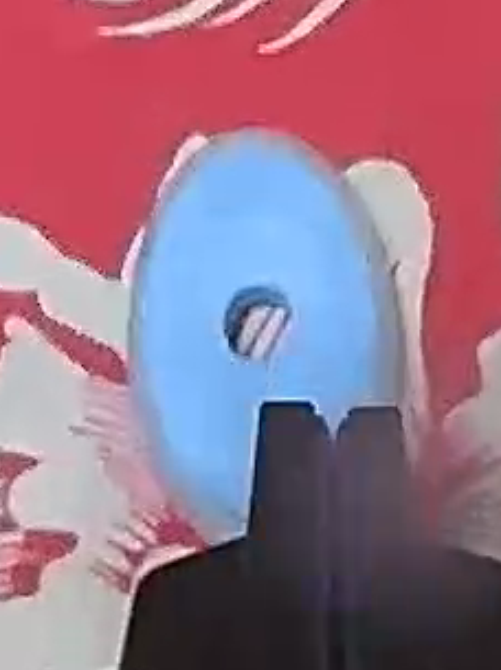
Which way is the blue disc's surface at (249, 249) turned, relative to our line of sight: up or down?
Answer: Up.
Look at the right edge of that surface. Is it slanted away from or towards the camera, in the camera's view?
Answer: Towards the camera.
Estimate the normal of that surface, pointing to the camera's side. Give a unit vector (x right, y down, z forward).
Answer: [-0.32, -0.42, -0.85]
